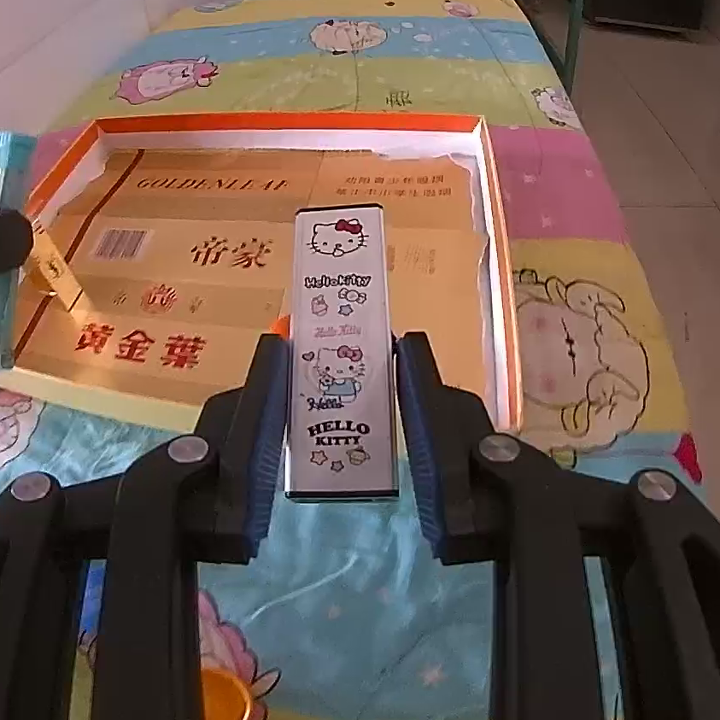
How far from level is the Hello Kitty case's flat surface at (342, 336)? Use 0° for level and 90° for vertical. 14°
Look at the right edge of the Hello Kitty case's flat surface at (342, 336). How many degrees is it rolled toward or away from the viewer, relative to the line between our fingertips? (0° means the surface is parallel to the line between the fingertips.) toward by 6°
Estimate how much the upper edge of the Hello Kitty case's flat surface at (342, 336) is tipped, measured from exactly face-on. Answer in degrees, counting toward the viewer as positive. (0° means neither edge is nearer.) -22
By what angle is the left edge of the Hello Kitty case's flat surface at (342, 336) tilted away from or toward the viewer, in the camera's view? away by 6°
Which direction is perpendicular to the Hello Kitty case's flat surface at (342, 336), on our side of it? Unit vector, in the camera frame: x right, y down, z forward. [-0.07, -0.33, -0.94]
